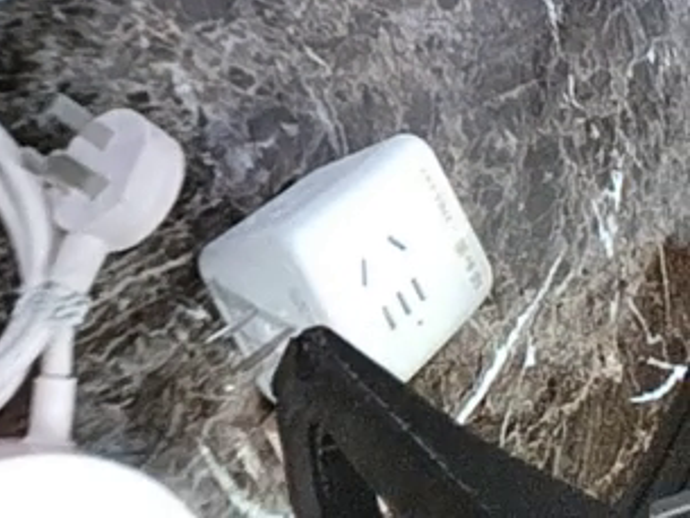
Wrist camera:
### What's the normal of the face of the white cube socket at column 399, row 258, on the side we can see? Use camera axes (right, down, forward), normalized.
x=0.59, y=-0.12, z=-0.80

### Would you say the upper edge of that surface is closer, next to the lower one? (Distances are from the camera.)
no

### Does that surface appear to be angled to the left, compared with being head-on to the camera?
no

